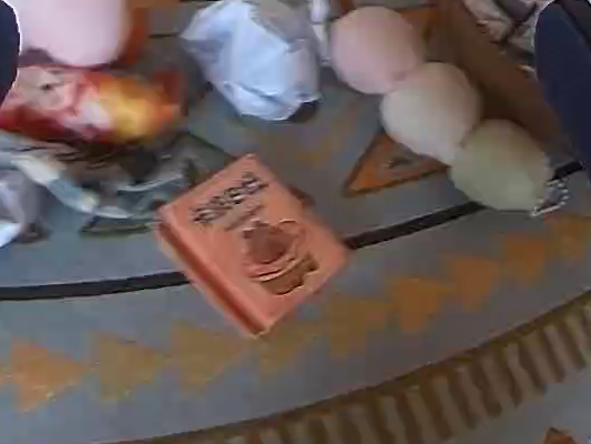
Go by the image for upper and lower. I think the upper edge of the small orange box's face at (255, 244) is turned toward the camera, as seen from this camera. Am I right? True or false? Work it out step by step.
Normal (right, down, forward): x=0.23, y=-0.36, z=-0.90
Result: false
